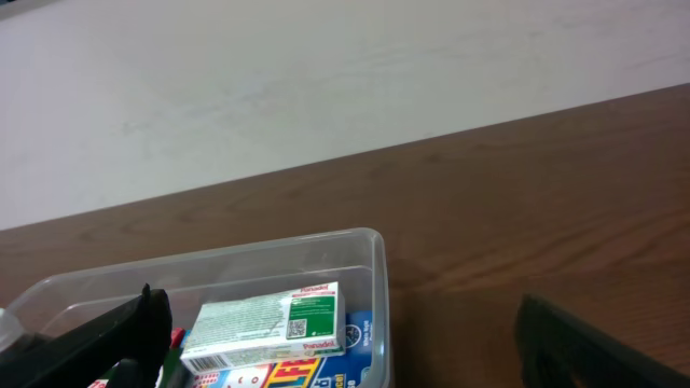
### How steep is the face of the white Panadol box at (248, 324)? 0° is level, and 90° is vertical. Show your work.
Normal (right, down, forward): x=-0.27, y=-0.78, z=-0.57
Up: x=-0.24, y=-0.84, z=-0.49
Result: 6°.

